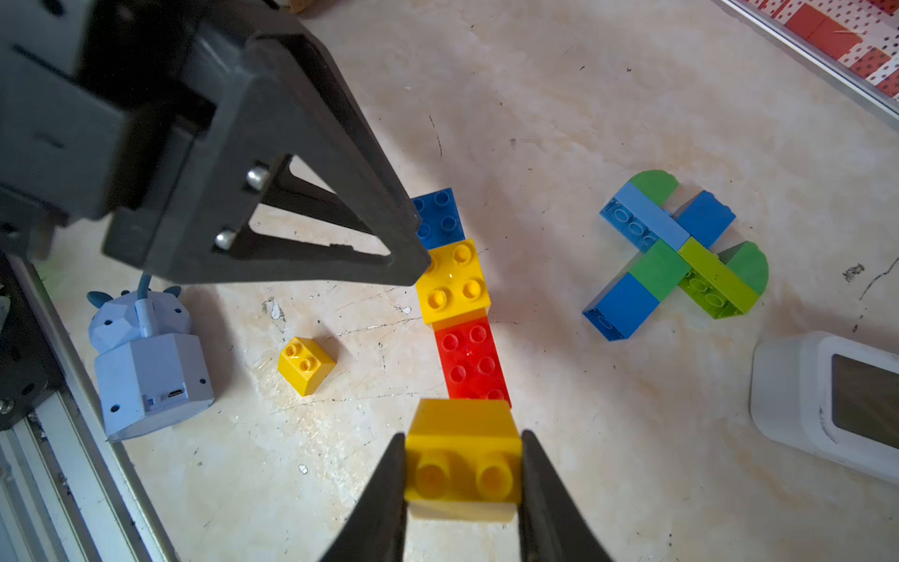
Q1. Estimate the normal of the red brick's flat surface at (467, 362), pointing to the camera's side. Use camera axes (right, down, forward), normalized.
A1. [-0.07, -0.11, -0.99]

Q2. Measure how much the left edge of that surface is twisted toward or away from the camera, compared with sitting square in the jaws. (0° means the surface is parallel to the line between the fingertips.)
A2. 3 deg away from the camera

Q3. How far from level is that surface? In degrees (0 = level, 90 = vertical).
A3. 7 deg

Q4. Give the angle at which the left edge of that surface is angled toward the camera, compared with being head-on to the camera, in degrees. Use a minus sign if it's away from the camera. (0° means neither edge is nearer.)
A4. -1

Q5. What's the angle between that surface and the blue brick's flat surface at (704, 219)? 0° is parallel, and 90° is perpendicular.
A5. 8 deg

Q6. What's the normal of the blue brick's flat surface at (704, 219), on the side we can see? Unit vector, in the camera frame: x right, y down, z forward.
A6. [-0.05, -0.25, -0.97]

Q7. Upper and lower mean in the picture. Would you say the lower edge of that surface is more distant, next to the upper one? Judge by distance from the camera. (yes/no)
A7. No

